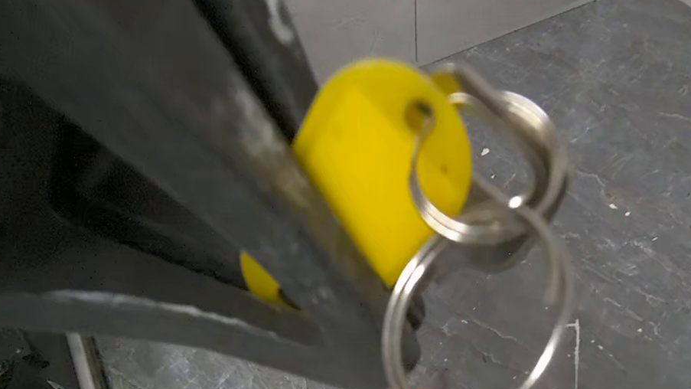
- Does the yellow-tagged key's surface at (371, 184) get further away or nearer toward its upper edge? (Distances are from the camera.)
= Nearer.
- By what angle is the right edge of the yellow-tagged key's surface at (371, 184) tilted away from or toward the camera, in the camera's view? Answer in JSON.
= {"direction": "toward", "degrees": 5}
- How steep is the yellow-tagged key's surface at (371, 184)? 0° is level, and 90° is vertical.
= 72°.
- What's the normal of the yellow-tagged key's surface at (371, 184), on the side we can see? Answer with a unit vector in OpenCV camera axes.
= (-0.12, 0.35, -0.93)
